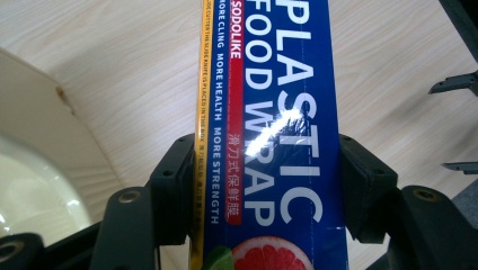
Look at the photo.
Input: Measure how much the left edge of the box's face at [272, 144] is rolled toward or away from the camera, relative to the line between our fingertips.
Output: 4° toward
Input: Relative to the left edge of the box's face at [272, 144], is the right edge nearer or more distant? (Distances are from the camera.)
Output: more distant
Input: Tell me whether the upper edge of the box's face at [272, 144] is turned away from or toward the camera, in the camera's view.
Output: away
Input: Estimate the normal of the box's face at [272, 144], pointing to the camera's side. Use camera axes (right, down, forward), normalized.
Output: (0.07, -0.24, -0.97)
